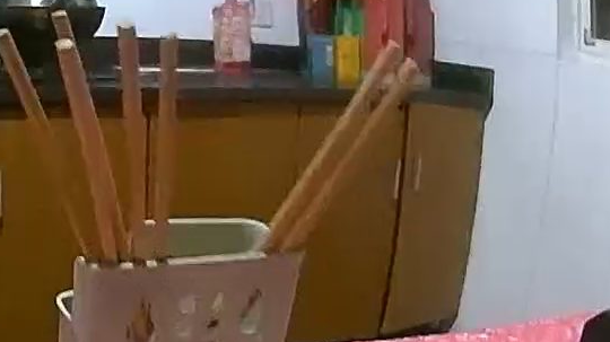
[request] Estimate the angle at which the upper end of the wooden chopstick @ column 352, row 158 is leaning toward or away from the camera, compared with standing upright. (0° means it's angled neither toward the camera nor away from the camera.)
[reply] 5° toward the camera.
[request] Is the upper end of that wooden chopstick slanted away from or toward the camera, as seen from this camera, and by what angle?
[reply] 11° toward the camera.
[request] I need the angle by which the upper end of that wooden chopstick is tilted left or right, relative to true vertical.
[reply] 30° right.
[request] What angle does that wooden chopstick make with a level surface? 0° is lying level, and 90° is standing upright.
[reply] 60°.
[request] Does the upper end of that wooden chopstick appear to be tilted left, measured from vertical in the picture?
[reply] No.
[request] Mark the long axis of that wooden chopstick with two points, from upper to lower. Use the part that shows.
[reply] column 416, row 63 and column 283, row 251
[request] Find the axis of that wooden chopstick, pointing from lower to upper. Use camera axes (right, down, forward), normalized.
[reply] [0.59, -0.77, -0.25]
